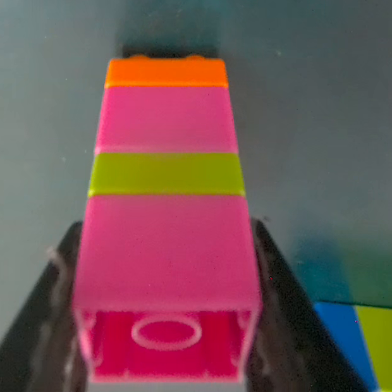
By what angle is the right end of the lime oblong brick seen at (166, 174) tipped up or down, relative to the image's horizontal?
0°

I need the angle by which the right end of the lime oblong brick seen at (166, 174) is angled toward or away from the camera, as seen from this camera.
away by 2°

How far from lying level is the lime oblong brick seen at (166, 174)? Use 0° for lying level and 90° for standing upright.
1°

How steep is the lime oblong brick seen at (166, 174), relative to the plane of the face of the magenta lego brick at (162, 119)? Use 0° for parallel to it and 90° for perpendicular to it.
1°

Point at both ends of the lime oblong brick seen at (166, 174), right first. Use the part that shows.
(243, 174) and (89, 174)

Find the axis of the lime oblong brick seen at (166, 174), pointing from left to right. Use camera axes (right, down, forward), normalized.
(1.00, -0.02, 0.09)

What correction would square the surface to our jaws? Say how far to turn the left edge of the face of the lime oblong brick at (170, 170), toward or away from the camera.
turn it away from the camera by 1°

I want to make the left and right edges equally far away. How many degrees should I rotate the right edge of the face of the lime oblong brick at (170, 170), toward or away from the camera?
turn it toward the camera by 3°

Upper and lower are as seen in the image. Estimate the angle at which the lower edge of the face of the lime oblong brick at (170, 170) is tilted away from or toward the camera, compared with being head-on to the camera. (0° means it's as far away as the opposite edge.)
toward by 39°

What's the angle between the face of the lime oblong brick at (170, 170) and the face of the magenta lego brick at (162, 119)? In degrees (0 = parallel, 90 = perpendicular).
1°

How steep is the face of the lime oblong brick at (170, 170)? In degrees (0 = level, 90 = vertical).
88°

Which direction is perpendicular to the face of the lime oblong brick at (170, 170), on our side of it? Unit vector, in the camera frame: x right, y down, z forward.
(0.08, -0.59, -0.81)

